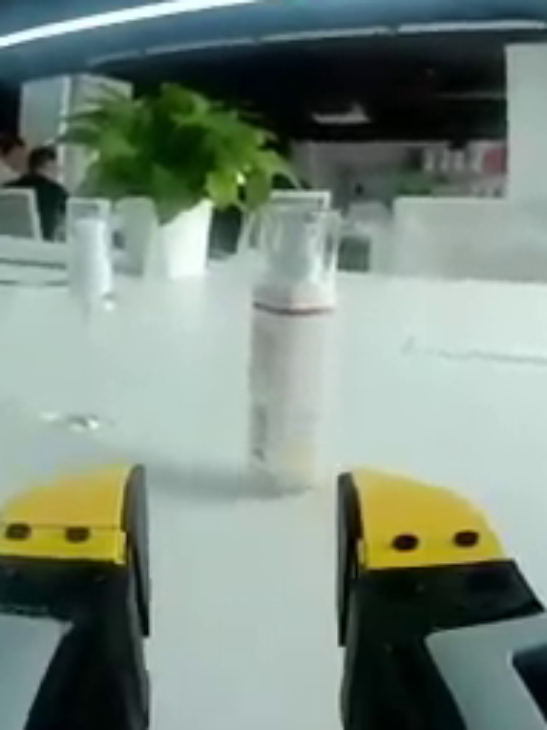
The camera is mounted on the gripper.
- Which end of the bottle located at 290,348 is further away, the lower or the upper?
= Lower
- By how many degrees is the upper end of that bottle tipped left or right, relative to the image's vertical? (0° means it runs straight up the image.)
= Right by 5°
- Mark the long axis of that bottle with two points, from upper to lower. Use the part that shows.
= 301,204 and 277,491
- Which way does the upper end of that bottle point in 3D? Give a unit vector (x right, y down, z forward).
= (0.08, -0.98, -0.21)
